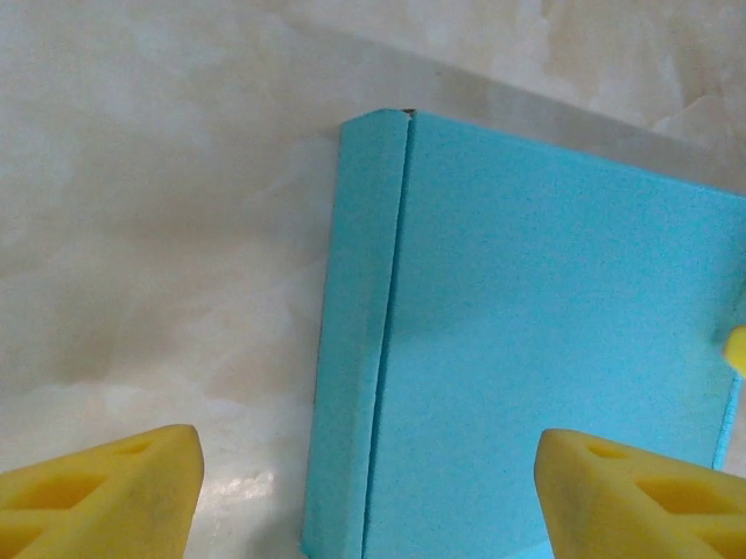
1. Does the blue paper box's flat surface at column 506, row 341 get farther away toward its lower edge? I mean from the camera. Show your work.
Normal (right, down, forward): x=0.48, y=0.19, z=-0.86
Result: Yes.
